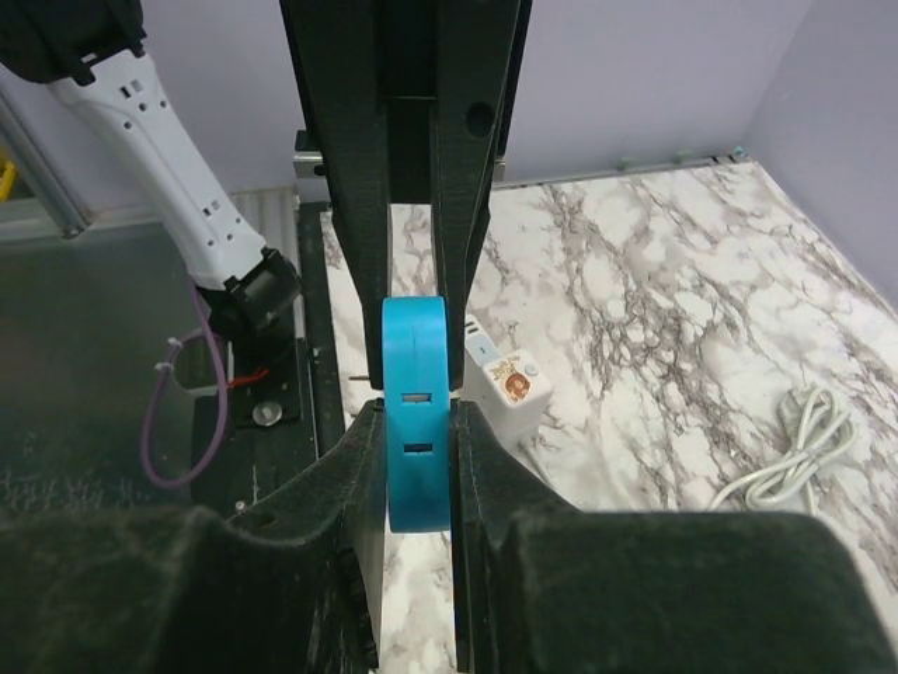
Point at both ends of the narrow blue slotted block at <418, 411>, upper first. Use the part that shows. <413, 297> and <423, 531>
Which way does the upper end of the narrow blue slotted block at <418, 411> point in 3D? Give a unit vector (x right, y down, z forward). (-0.04, -1.00, 0.04)
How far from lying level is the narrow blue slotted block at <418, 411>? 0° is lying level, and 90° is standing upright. 34°
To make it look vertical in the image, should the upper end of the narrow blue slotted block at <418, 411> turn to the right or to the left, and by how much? turn it 2° right
